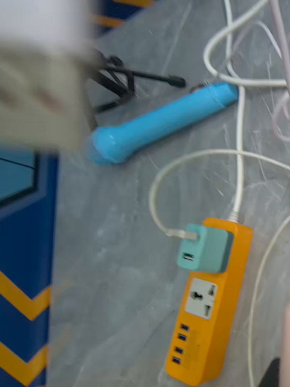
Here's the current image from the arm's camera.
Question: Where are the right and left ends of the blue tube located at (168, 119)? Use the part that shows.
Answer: (236, 88) and (89, 157)

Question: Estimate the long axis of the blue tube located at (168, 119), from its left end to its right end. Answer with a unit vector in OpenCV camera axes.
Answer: x=0.68, y=-0.33, z=-0.65

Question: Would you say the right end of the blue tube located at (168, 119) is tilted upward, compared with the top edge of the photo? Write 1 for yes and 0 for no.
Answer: 1

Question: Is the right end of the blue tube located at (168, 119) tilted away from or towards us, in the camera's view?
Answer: towards

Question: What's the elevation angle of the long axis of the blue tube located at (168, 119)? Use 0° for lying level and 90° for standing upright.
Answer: 3 degrees

